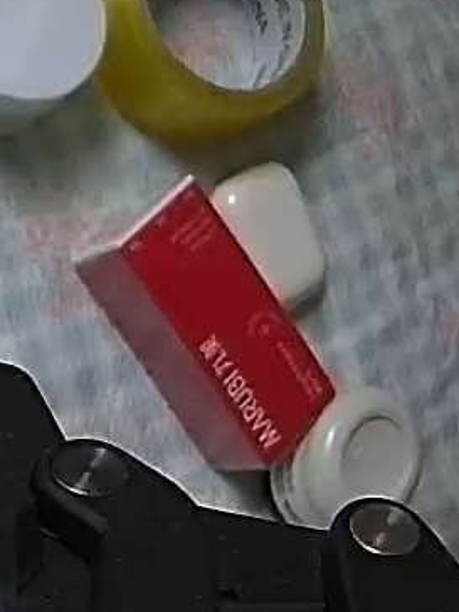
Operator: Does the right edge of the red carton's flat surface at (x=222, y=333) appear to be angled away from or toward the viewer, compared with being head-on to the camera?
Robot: away
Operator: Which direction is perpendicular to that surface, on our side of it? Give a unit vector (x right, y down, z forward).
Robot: [0.46, -0.03, -0.89]
